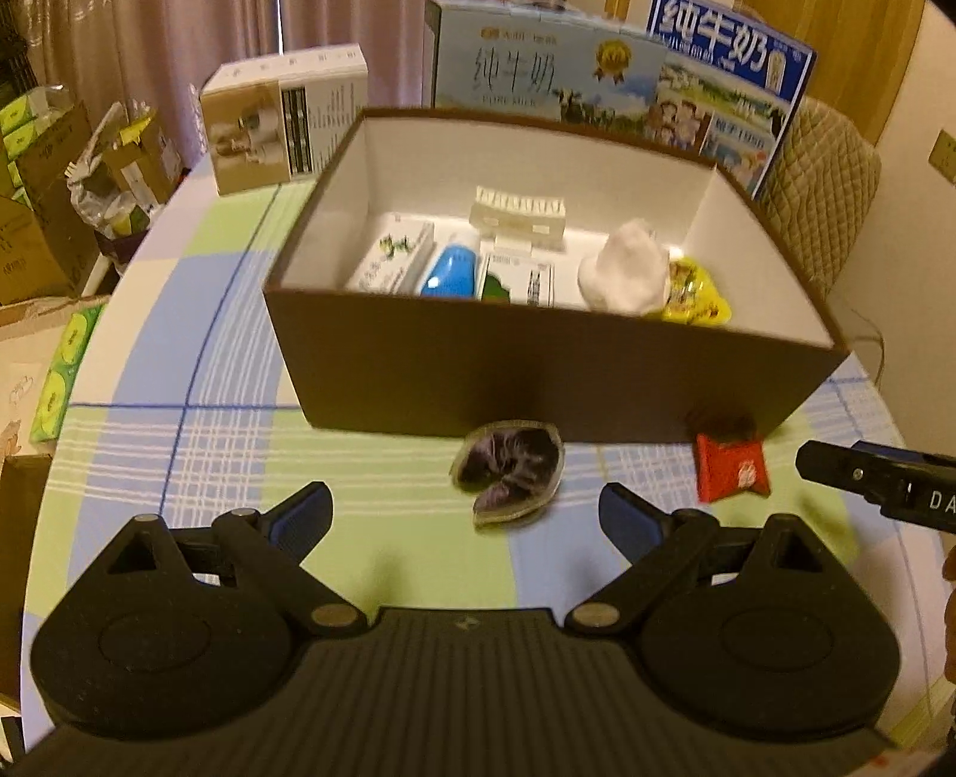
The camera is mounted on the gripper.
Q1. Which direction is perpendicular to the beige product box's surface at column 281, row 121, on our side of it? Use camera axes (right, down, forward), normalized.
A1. x=0.28, y=0.81, z=-0.52

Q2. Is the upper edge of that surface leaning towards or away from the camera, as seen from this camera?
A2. Towards

